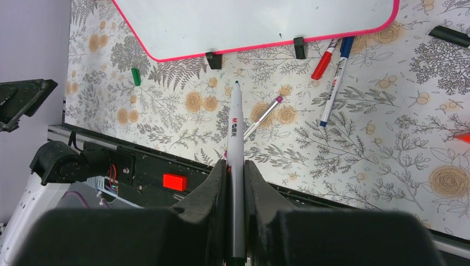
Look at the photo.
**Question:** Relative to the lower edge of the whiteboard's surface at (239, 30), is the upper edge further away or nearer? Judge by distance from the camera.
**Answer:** nearer

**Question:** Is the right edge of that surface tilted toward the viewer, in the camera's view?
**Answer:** yes

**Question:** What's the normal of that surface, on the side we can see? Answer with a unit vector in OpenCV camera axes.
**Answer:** x=-0.36, y=0.74, z=-0.57

